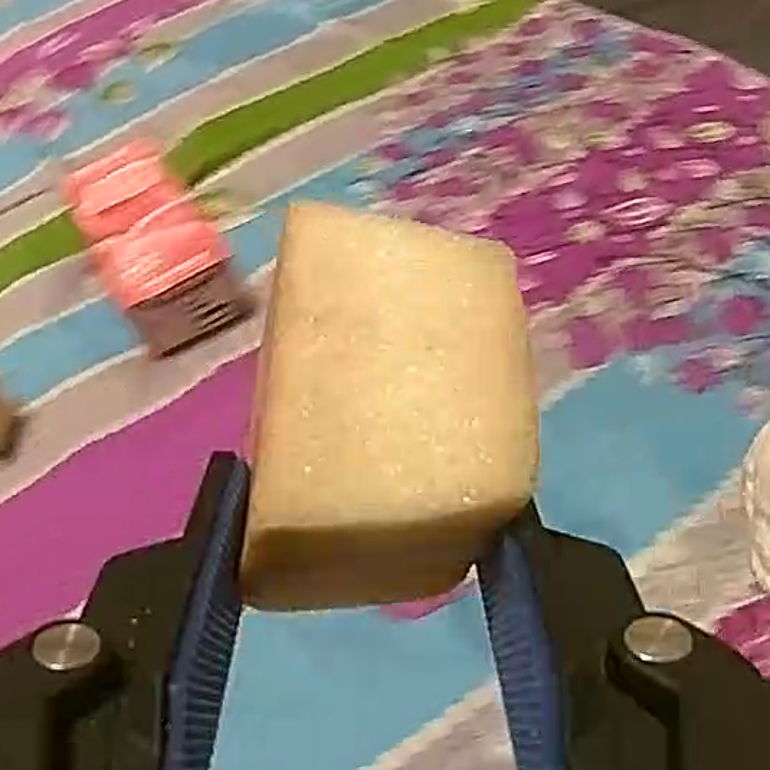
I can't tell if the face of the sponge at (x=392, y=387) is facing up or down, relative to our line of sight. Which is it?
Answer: Up.
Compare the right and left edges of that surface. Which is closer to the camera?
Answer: Left.
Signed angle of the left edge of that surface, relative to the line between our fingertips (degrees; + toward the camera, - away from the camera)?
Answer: 6
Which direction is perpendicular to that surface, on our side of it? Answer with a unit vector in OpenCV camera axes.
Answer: (0.14, -0.41, -0.90)
